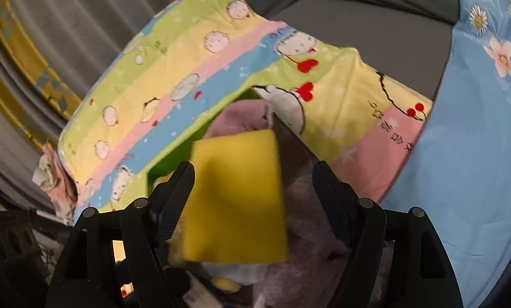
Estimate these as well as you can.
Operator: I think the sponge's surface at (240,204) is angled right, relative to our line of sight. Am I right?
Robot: nope
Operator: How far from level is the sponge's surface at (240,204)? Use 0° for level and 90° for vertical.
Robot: 13 degrees
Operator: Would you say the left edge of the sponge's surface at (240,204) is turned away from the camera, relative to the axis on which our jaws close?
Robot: yep
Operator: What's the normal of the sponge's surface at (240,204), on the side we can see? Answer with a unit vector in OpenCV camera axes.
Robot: (-0.27, -0.34, -0.90)
